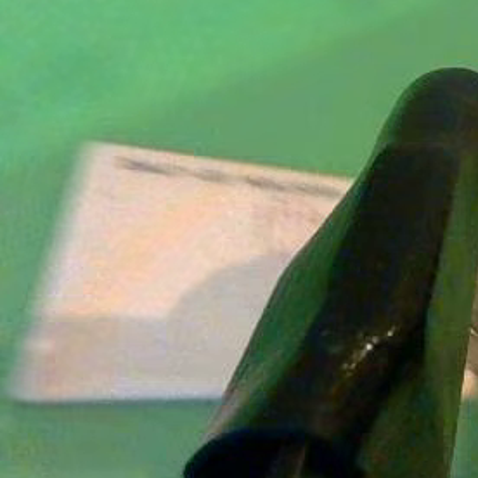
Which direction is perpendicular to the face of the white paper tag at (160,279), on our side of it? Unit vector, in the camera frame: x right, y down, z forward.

(0.18, -0.58, -0.79)

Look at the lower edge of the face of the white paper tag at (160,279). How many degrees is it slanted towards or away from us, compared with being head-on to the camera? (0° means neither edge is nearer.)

towards by 33°

